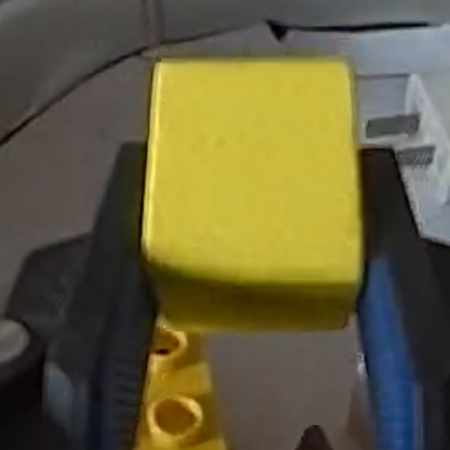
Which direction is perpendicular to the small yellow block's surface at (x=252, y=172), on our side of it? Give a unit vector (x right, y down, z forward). x=-0.05, y=-0.31, z=-0.95
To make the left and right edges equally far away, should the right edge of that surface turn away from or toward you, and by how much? turn it away from me by 1 degree
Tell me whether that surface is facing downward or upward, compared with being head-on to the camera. up
